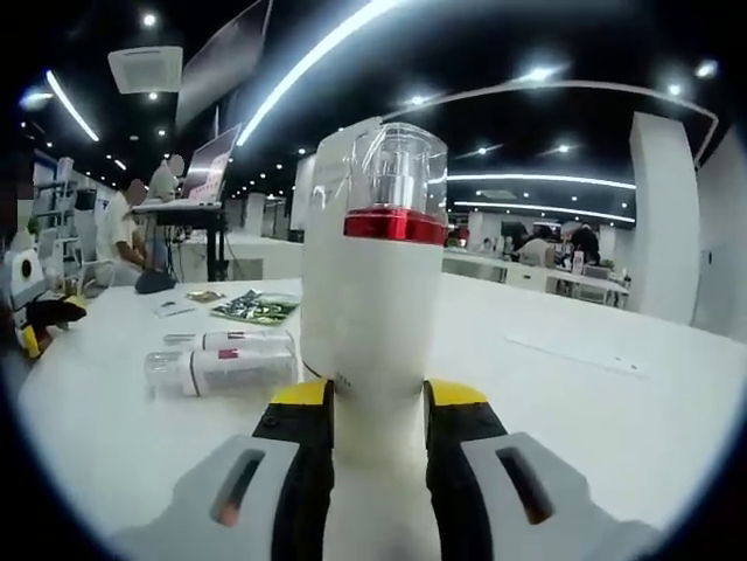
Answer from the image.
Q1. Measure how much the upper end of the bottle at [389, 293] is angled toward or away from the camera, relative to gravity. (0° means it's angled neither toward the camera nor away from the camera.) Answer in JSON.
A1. {"direction": "away", "degrees": 4}

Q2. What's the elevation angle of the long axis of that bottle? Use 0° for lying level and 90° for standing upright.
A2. 86 deg

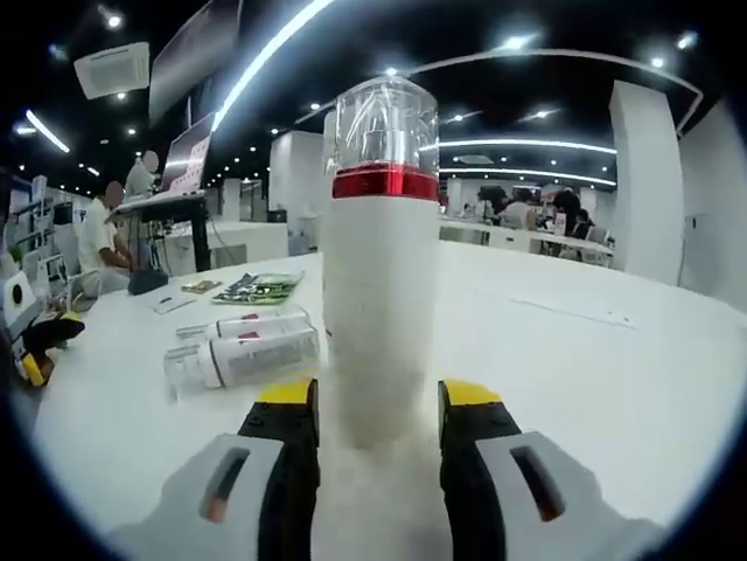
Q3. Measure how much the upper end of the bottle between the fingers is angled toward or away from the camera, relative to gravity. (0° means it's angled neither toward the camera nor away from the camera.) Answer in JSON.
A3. {"direction": "away", "degrees": 5}

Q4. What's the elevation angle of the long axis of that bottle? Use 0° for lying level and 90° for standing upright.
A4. 85 deg

